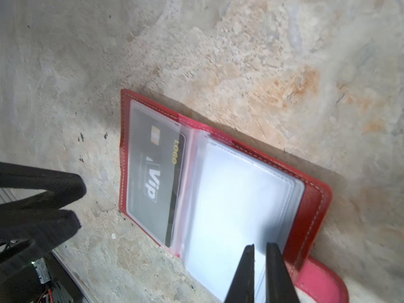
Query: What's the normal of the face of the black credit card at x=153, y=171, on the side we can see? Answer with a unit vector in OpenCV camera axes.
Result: [-0.71, 0.17, -0.68]
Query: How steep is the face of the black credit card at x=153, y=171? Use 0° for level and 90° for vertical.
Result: 2°
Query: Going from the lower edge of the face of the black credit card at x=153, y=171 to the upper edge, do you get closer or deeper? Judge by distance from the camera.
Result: Closer
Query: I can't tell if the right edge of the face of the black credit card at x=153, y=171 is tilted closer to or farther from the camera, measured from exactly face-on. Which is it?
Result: Closer
